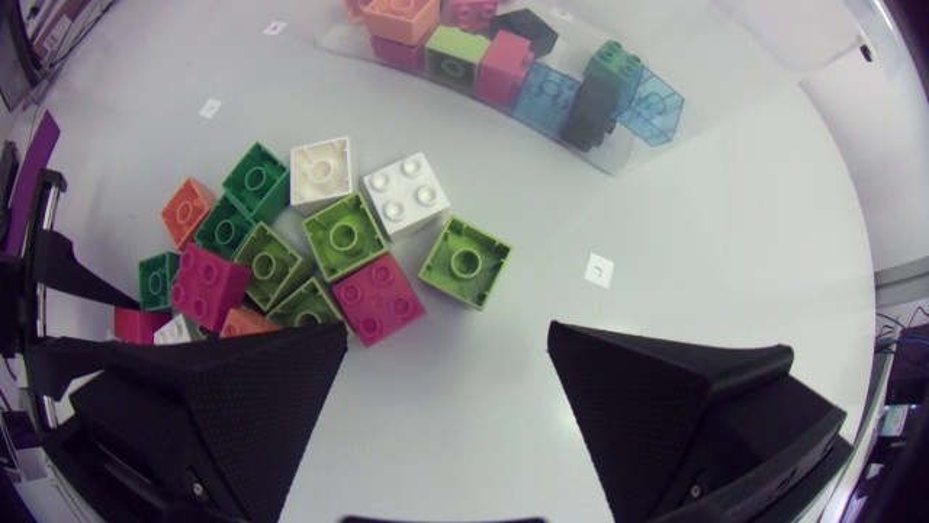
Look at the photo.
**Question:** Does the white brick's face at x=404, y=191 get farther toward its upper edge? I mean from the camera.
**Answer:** Yes

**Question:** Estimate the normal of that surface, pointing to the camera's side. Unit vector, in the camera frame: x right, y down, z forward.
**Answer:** [0.10, -0.15, -0.98]

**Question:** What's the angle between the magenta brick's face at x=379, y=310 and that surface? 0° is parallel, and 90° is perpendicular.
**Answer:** 2°

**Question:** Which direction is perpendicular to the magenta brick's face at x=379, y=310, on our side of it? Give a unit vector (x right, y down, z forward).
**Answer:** [0.06, -0.15, -0.99]

